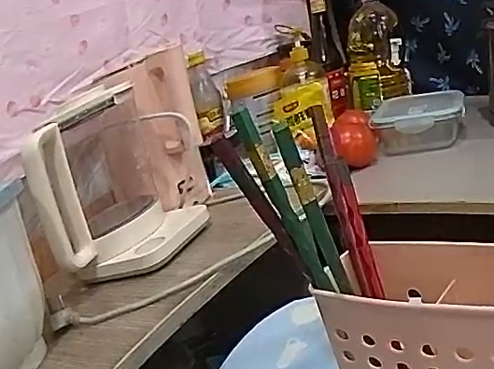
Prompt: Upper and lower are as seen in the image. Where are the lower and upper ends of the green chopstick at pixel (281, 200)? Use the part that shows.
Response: (330, 291) and (236, 109)

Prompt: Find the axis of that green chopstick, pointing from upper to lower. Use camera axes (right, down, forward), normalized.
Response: (0.49, 0.86, 0.16)

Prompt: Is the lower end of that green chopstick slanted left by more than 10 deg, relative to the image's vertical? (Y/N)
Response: N

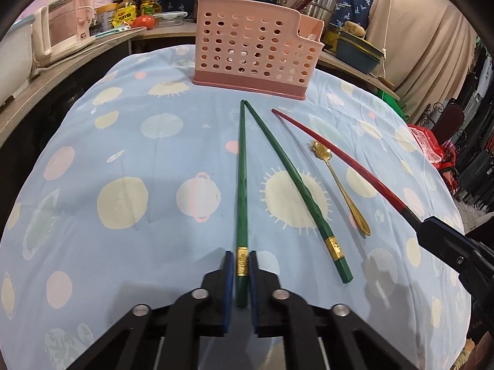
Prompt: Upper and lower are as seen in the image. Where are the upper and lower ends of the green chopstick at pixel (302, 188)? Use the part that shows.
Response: (244, 100) and (349, 282)

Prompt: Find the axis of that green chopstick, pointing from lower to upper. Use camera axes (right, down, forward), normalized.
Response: (-0.34, -0.78, 0.53)

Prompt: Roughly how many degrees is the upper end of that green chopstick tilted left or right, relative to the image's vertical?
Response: left by 30 deg

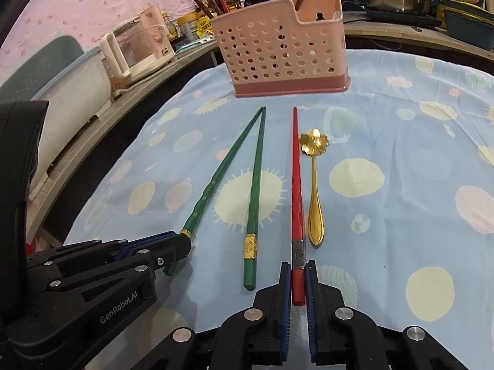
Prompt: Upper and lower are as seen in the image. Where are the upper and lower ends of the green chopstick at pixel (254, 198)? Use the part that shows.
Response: (265, 107) and (248, 290)

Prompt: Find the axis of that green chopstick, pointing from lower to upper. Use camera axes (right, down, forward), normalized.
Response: (0.09, -0.70, 0.70)

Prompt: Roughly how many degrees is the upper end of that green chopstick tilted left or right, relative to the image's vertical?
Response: right by 5 deg

